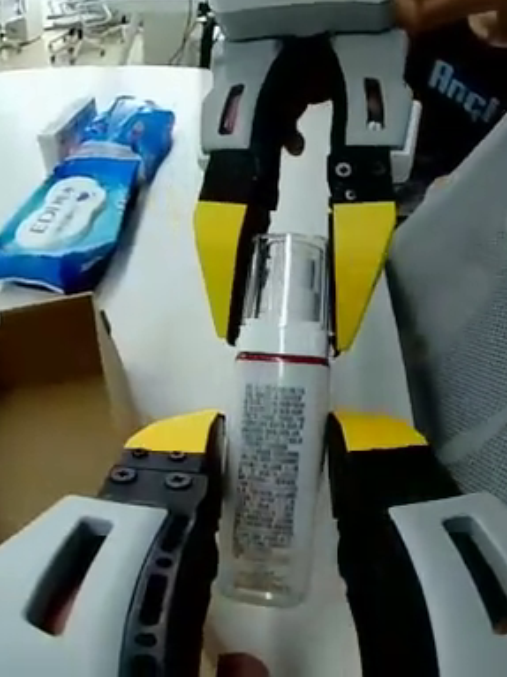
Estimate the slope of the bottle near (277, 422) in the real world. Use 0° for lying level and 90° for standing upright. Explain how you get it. Ends: lower (259, 604); upper (292, 235)
Axis, upper to lower (right, down, forward): (-0.11, 0.97, -0.21)
Up: (0.10, -0.52, -0.85)
Result: 20°
